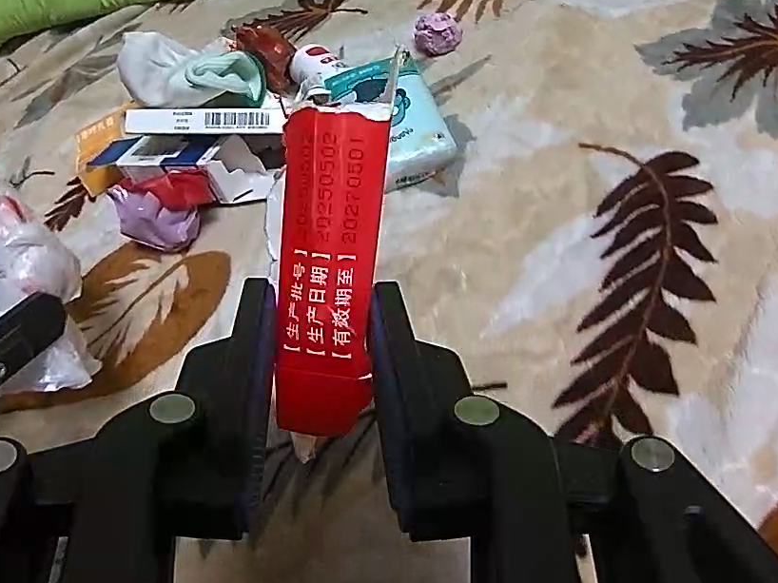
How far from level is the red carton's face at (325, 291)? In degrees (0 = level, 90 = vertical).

57 degrees

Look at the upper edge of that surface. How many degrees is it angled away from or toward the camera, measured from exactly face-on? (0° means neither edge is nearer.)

toward by 18 degrees

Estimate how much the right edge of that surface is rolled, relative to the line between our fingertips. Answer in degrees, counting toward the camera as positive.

3

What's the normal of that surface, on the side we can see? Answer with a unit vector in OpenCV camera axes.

x=0.06, y=0.31, z=-0.95

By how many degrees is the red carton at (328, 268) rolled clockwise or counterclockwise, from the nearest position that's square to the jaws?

clockwise by 3 degrees

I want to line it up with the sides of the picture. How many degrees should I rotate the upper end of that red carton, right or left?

turn it left by 3 degrees

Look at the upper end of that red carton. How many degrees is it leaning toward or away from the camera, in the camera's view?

toward by 17 degrees

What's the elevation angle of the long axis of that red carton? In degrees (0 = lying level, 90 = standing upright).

48 degrees

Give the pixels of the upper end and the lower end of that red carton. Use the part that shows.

(338, 101) and (318, 435)

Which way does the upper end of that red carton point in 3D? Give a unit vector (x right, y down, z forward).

x=0.07, y=-0.95, z=-0.30

